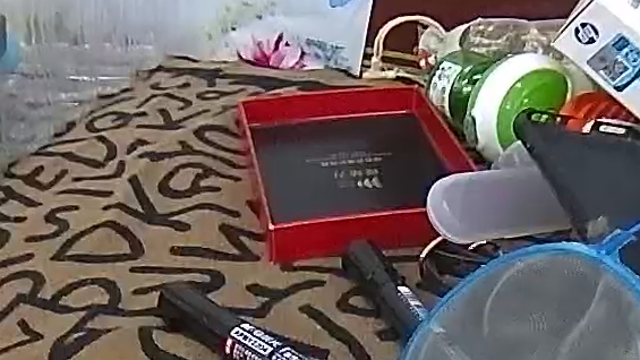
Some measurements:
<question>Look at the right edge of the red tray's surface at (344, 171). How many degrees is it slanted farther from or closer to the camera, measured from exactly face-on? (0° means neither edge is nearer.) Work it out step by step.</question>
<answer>Normal (right, down, forward): [0.01, -0.88, -0.48]
Result: 3° farther.</answer>
